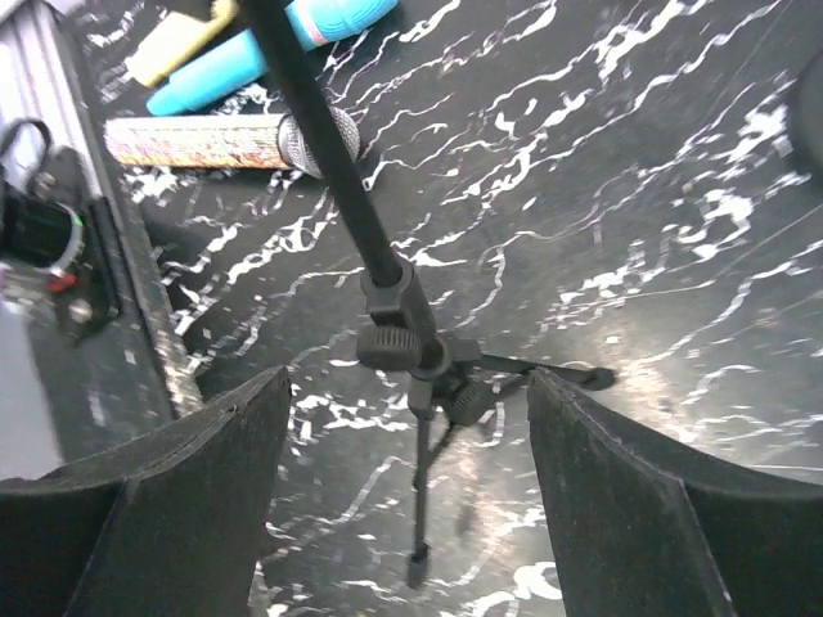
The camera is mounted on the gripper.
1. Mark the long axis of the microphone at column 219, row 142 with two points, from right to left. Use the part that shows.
column 320, row 143 and column 105, row 141
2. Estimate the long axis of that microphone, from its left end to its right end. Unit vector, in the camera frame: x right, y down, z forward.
[0.91, 0.14, -0.39]
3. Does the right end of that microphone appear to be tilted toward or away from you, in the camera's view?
toward
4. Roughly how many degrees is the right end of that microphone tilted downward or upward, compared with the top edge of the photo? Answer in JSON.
{"direction": "none", "degrees": 0}
